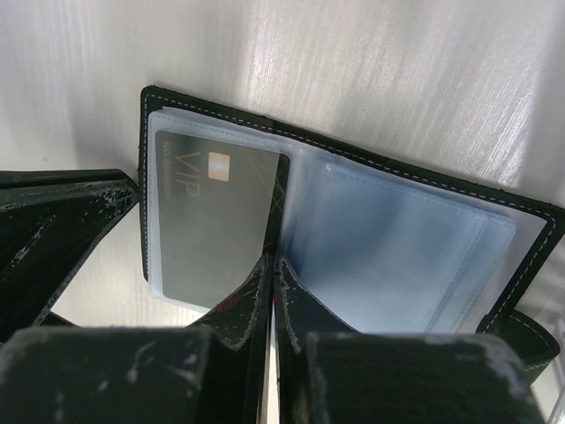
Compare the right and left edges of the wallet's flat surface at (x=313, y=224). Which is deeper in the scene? left
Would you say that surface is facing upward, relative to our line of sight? no
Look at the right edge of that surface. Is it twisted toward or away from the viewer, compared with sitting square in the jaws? toward
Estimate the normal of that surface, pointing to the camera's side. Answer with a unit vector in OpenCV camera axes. x=-0.32, y=0.38, z=-0.87
